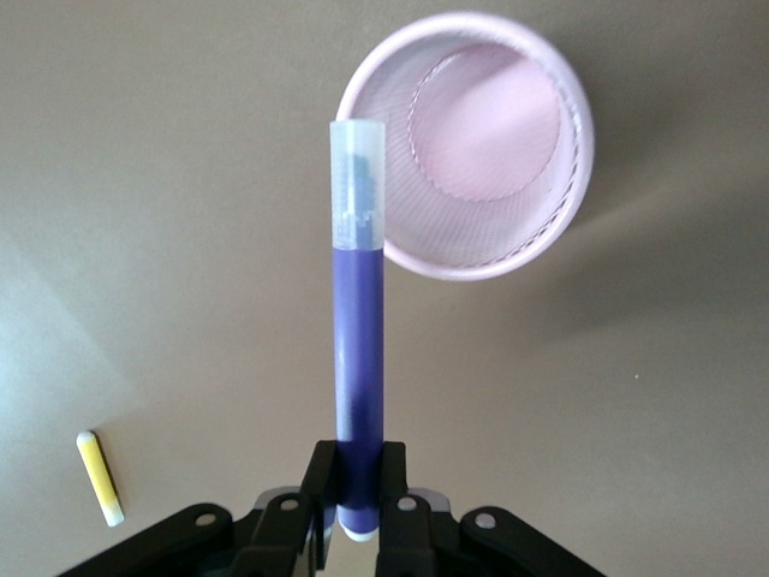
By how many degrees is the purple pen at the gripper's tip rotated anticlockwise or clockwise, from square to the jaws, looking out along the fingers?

2° clockwise.

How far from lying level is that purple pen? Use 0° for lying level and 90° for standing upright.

13°.

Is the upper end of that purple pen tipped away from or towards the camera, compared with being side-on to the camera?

Towards.

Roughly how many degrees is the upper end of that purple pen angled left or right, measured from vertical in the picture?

0°.

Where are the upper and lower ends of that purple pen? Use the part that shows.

(359, 119) and (359, 540)

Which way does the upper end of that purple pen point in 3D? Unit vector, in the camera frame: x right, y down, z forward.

(0.01, -0.97, -0.22)

